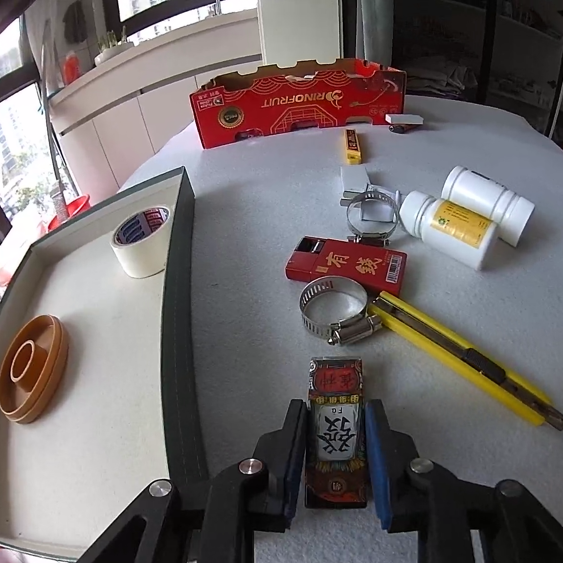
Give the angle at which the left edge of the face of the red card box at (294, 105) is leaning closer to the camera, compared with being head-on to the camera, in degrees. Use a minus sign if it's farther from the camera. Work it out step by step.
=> Normal (right, down, forward): [0.10, 0.72, -0.68]
Result: 6
